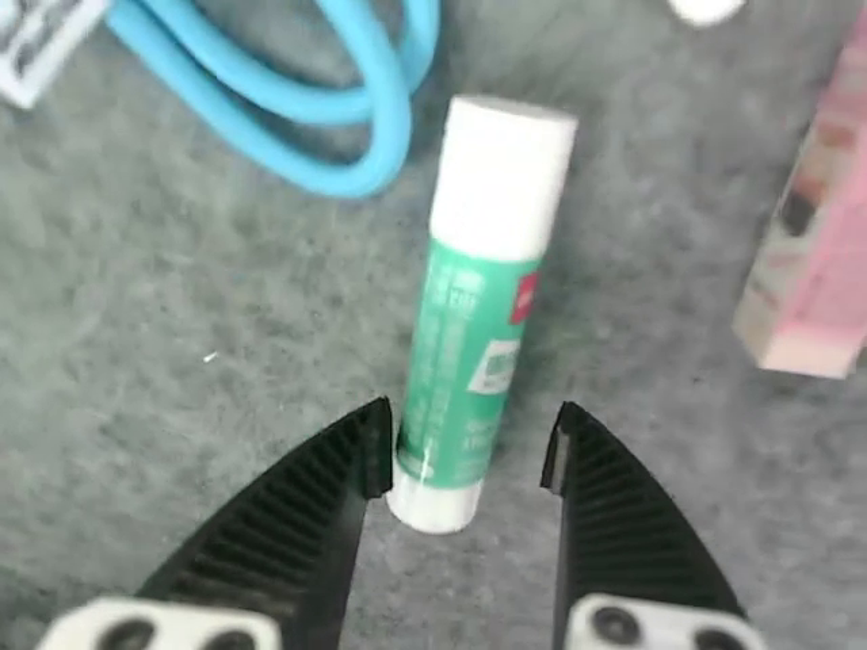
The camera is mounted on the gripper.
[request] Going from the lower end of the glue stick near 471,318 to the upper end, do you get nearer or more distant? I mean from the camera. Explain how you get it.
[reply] Ends: upper 517,101; lower 426,532
Axis, lower to upper (right, down, forward): [0.16, -0.87, -0.47]
Result: nearer
